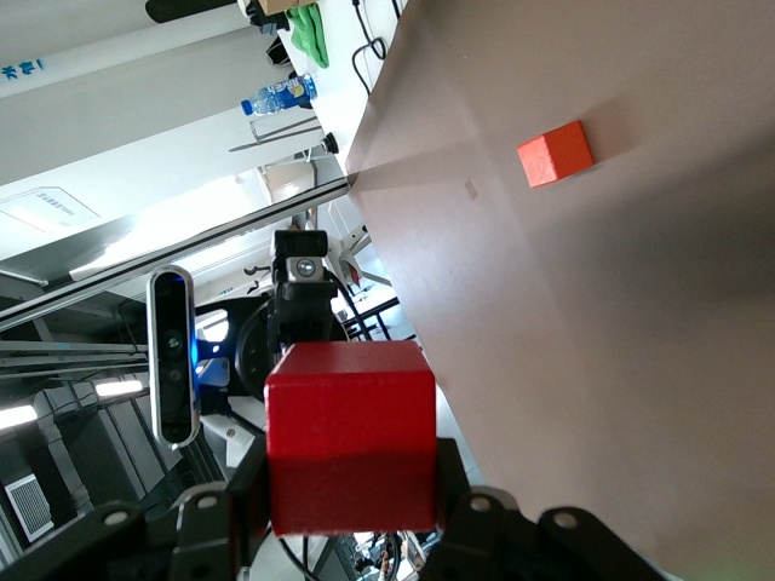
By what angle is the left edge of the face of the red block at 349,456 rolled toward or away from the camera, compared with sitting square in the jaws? 1° toward the camera
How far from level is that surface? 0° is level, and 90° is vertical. 75°
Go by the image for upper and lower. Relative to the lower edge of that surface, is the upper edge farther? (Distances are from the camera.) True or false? false
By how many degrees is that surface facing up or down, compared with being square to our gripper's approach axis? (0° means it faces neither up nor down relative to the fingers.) 2° up
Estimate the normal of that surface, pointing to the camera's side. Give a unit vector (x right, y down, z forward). x=0.01, y=0.08, z=-1.00
